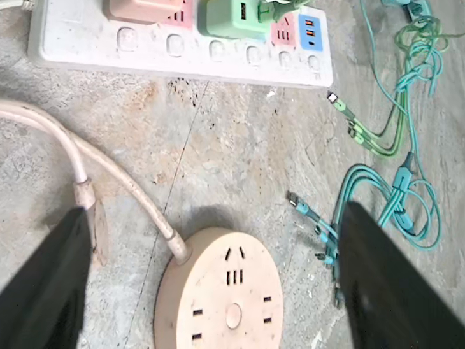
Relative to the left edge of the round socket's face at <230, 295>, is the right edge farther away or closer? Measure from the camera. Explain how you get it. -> Normal (right, down, forward): x=0.64, y=0.02, z=-0.77
Result: Farther away.
